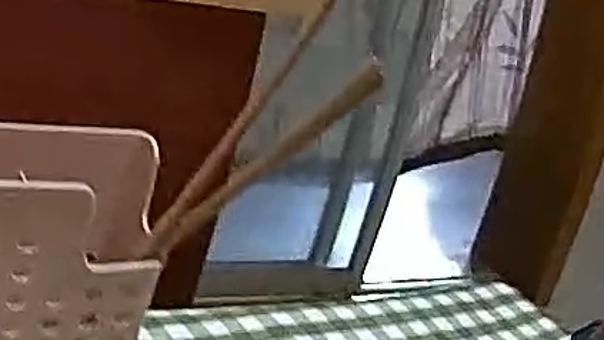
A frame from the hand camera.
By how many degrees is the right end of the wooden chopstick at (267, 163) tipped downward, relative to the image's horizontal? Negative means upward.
-38
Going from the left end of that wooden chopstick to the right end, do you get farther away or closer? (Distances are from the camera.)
closer
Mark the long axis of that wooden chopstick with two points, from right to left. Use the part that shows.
(383, 68) and (146, 254)
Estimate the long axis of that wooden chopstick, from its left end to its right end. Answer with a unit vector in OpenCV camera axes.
(0.79, -0.58, -0.19)
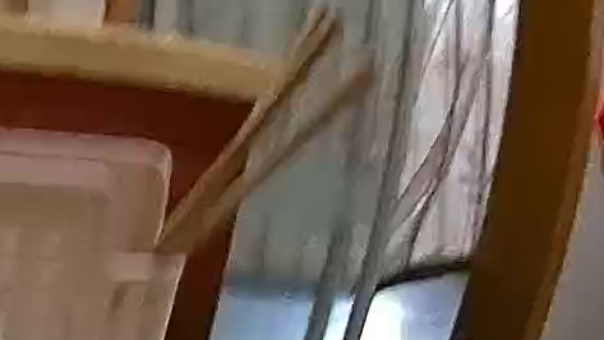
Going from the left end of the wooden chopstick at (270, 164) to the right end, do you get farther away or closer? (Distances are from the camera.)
closer
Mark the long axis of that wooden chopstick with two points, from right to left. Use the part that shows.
(375, 69) and (160, 258)
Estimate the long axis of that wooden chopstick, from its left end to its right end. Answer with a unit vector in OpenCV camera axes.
(0.77, -0.63, -0.11)
